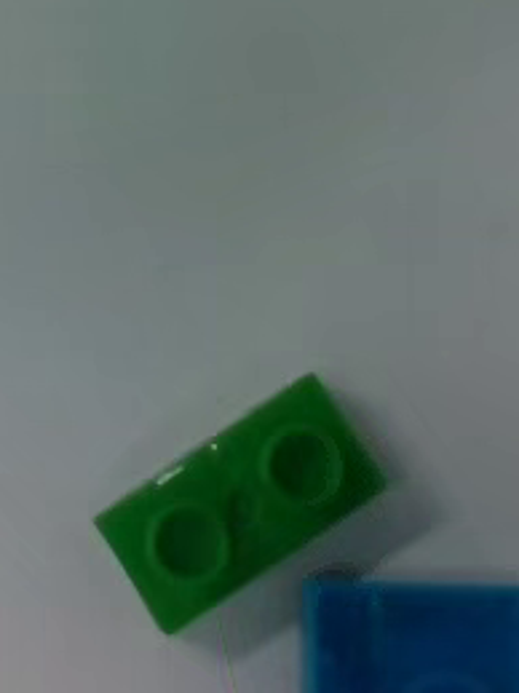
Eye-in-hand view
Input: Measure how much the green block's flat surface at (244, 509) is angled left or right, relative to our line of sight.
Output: right by 4 deg
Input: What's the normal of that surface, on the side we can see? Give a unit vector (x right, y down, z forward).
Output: x=0.08, y=-0.10, z=-0.99
